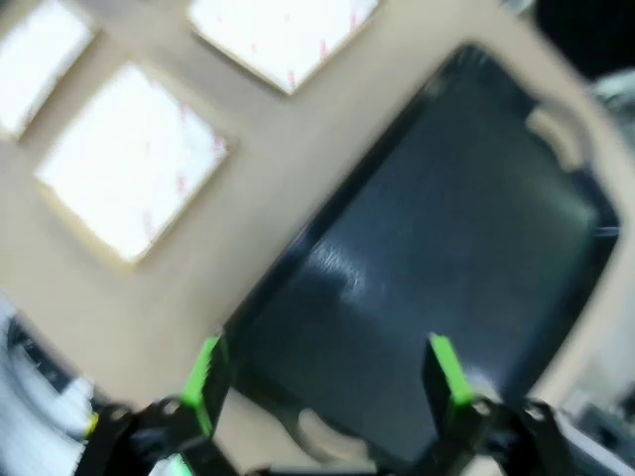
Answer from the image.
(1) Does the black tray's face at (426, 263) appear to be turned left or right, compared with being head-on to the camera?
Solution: right
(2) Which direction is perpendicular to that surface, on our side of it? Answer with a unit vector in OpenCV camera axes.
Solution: [0.10, 0.04, -0.99]
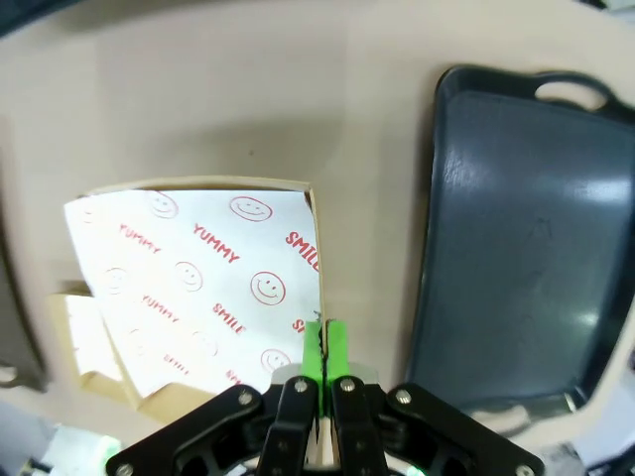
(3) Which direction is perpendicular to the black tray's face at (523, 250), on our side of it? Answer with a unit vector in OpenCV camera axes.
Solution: [-0.03, 0.32, -0.95]
